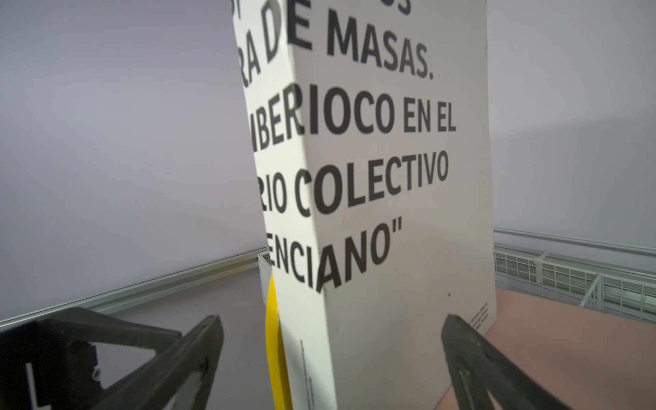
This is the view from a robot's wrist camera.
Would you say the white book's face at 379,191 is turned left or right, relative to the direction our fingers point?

Right.

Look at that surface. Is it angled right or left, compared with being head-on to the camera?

Right.

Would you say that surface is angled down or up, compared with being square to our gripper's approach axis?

Up.

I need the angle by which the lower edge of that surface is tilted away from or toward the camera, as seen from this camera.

1° away.

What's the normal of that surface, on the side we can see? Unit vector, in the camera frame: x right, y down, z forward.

x=0.60, y=0.05, z=-0.80

